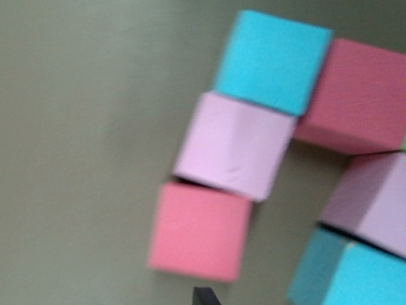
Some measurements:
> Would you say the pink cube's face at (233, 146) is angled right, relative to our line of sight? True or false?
True.
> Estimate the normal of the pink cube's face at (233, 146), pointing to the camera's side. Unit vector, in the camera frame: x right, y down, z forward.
x=0.12, y=-0.06, z=-0.99
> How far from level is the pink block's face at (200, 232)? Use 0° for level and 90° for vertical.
1°.
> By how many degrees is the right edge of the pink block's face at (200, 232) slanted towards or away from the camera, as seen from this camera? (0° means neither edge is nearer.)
Away by 7°.
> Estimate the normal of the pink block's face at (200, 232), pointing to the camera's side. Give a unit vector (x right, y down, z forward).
x=0.12, y=-0.05, z=-0.99
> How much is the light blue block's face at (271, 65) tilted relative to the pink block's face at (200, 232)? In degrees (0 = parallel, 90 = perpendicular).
7°.
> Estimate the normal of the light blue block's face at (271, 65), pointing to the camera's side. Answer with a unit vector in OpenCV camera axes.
x=0.05, y=0.06, z=-1.00
